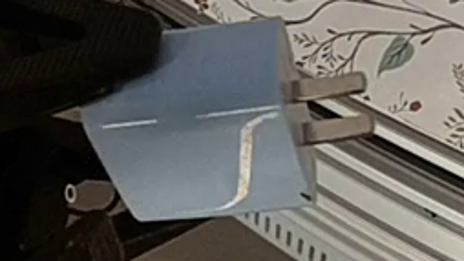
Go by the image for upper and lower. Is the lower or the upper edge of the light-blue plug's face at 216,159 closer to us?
upper
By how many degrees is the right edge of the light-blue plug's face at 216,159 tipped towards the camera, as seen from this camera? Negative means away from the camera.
8
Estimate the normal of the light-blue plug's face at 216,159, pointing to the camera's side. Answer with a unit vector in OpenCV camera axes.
(-0.07, 0.71, -0.70)
